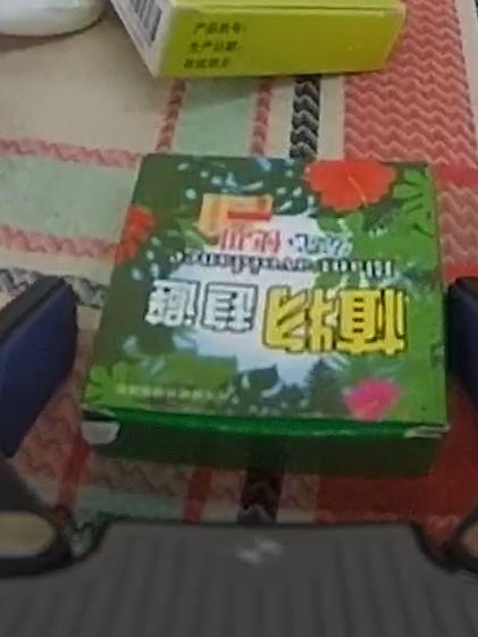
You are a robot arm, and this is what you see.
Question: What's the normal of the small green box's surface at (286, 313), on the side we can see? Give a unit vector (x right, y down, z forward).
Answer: (-0.05, -0.56, -0.83)

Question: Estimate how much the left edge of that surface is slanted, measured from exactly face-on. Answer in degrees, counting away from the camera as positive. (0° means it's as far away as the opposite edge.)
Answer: 0

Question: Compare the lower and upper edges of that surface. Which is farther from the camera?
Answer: the upper edge

